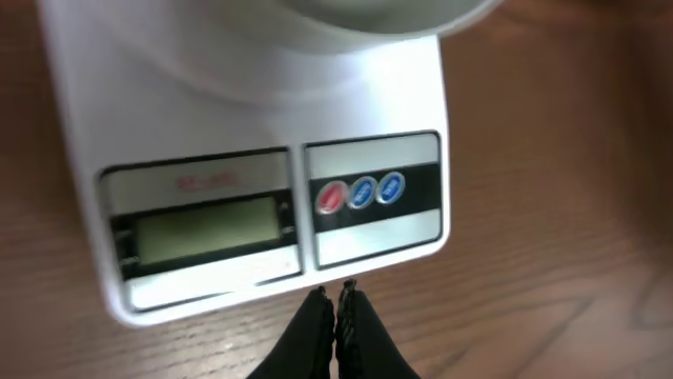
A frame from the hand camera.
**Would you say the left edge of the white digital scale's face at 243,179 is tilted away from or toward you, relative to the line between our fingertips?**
toward me

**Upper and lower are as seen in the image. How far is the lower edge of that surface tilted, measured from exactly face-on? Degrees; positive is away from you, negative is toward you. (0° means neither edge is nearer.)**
6

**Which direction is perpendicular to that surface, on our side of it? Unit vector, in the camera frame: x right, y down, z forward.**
(0.36, 0.13, -0.92)

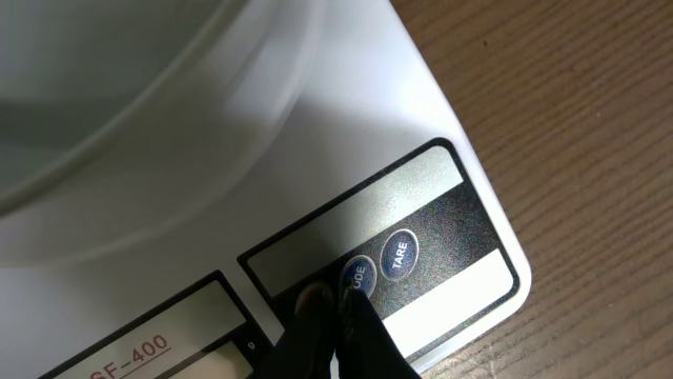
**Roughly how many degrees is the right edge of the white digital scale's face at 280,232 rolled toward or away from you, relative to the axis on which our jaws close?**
7 deg away from me

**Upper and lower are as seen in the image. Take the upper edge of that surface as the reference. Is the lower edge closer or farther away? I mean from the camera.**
farther away

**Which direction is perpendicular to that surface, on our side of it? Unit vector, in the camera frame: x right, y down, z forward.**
(0.11, 0.10, -0.99)

